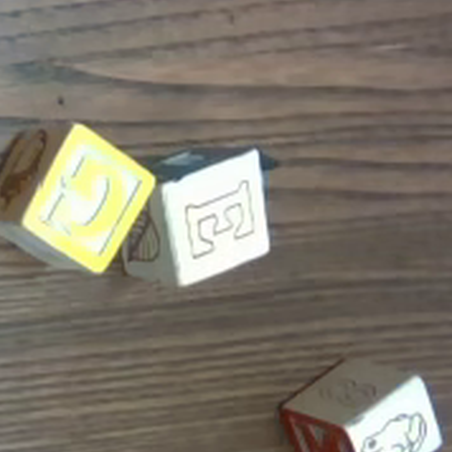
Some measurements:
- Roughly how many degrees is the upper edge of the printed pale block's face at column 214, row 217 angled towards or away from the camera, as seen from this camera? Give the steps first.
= Normal (right, down, forward): [0.61, 0.11, -0.78]
Result: 7° towards
